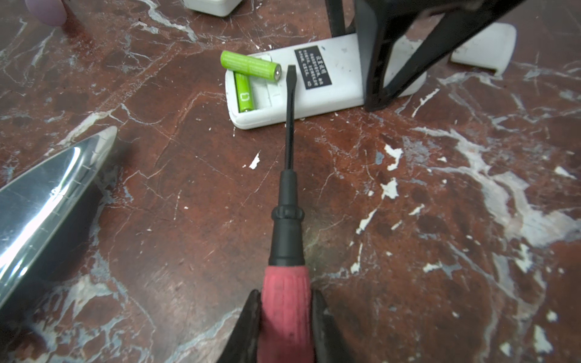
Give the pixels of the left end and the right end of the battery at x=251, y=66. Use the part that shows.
x=220, y=58 and x=280, y=74
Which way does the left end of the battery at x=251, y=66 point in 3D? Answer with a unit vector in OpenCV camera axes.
[-0.93, -0.33, 0.18]
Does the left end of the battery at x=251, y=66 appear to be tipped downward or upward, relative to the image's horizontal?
Up
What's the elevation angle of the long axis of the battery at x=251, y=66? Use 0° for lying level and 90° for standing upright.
2°
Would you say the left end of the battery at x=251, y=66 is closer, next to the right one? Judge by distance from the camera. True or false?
False
